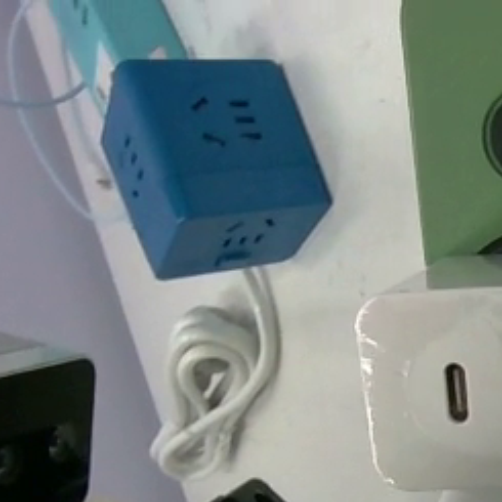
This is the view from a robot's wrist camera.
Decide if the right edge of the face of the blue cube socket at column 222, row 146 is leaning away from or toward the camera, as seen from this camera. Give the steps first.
Normal (right, down, forward): [0.21, -0.37, -0.90]
Result: away

